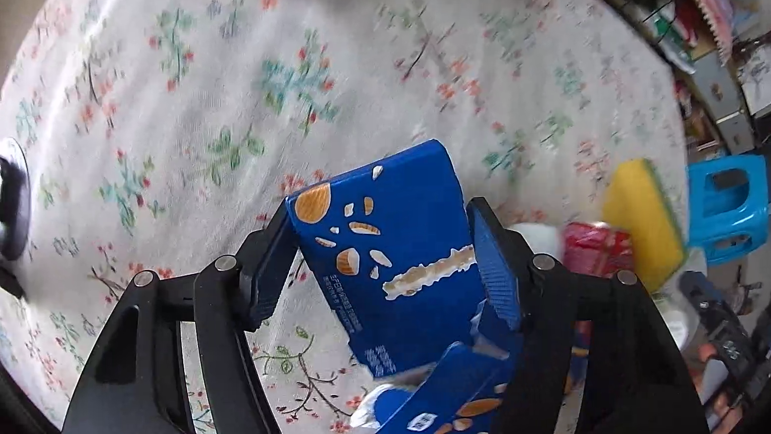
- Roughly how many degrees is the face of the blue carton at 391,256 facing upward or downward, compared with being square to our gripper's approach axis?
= 14° up
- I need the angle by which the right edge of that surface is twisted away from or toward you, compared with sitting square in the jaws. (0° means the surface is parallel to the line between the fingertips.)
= 2° away
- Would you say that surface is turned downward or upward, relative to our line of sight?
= Down
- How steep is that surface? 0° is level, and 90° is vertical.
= 23°
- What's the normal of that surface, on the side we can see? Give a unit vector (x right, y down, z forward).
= [0.04, 0.32, -0.95]
